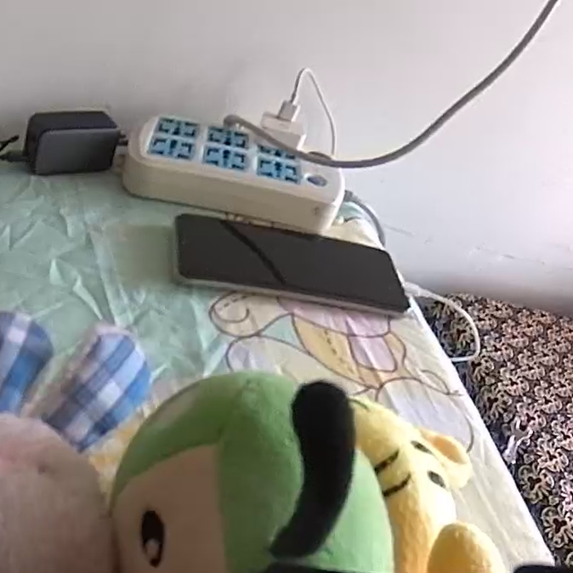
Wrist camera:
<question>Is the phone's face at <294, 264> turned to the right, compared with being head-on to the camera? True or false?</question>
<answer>true</answer>
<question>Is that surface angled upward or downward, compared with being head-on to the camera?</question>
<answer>up</answer>
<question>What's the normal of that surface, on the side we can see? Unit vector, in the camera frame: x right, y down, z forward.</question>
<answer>[0.31, -0.76, -0.57]</answer>
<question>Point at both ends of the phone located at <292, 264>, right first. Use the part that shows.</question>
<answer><412, 292> and <170, 242></answer>
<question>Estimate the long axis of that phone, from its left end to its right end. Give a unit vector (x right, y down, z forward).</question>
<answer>[0.95, 0.20, 0.25]</answer>
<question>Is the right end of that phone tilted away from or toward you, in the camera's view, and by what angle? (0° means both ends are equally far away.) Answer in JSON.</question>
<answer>{"direction": "away", "degrees": 15}</answer>
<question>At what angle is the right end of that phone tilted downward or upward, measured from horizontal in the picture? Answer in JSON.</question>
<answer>{"direction": "down", "degrees": 12}</answer>
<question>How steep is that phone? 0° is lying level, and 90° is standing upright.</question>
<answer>0 deg</answer>
